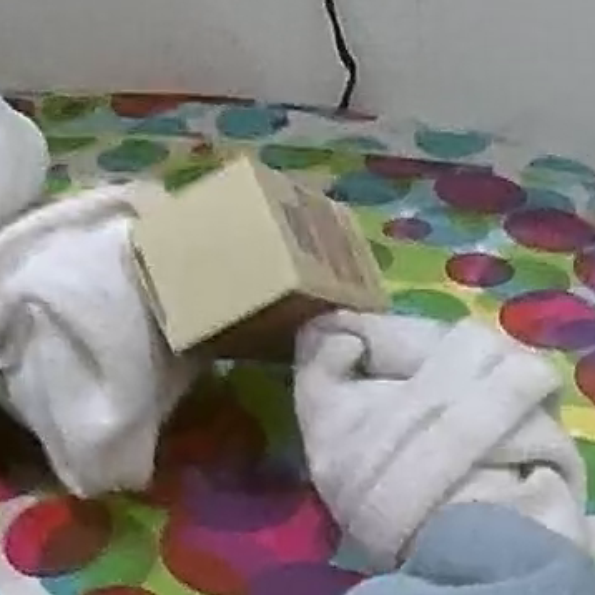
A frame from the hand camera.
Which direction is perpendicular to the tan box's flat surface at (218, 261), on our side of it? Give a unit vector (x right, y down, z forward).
[-0.33, -0.14, -0.93]
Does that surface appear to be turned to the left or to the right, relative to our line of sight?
Left
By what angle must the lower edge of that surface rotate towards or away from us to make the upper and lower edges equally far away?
Turn it 11 degrees away from us
